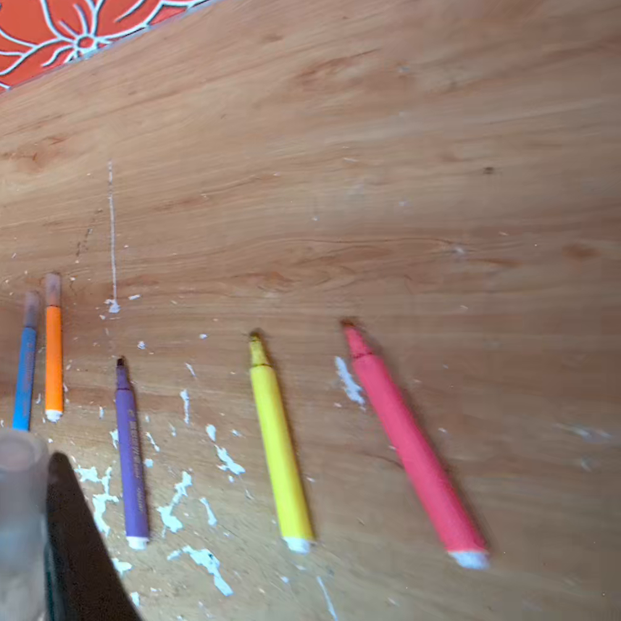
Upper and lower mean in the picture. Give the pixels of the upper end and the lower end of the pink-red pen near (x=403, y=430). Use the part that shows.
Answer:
(x=346, y=323) and (x=476, y=568)
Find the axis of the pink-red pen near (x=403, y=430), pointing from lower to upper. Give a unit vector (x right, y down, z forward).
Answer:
[-0.33, -0.87, 0.37]
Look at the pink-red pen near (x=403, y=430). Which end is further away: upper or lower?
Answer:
The upper end.
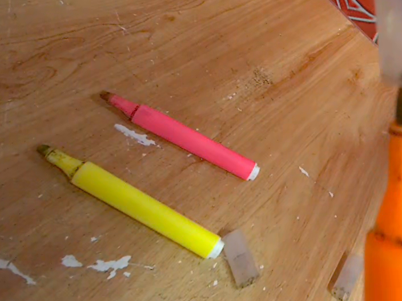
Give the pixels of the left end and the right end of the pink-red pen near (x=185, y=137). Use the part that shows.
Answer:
(x=101, y=94) and (x=257, y=174)
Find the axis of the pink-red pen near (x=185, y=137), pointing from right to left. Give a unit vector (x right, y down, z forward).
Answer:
[-0.88, -0.48, -0.01]
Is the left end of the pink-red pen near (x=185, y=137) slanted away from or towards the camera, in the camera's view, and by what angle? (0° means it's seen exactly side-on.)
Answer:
Away from the camera by 2°.
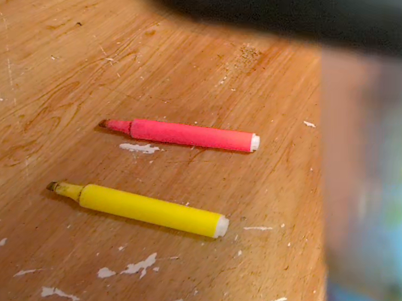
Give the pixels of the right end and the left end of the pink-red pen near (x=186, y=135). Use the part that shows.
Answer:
(x=258, y=144) and (x=101, y=124)
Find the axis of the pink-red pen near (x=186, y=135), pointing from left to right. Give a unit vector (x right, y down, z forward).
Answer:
[0.96, 0.15, -0.22]
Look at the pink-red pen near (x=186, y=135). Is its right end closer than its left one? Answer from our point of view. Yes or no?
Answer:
Yes.
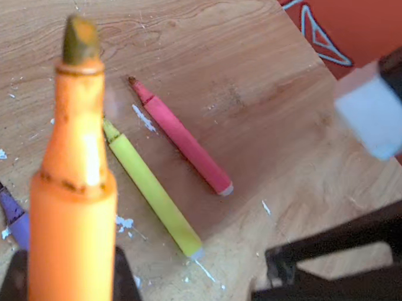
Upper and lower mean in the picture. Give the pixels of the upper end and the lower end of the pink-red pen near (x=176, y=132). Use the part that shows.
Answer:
(x=128, y=77) and (x=230, y=193)
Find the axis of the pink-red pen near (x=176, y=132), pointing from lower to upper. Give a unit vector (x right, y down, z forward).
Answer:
[-0.65, -0.72, -0.24]
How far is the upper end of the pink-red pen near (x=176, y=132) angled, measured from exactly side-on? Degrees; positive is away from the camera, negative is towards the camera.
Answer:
-11
